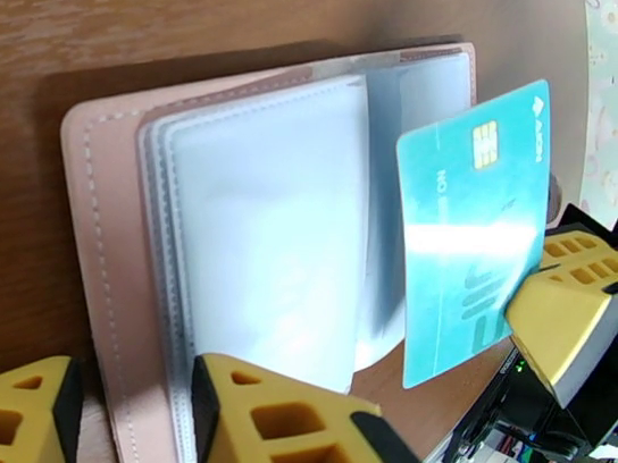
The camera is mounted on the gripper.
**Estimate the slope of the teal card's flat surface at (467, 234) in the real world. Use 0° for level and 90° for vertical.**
30 deg.

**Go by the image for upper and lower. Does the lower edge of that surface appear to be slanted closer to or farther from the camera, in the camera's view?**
Farther from the camera.

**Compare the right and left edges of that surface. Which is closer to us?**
The left edge.

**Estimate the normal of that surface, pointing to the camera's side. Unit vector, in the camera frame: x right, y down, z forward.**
x=0.27, y=0.42, z=-0.87

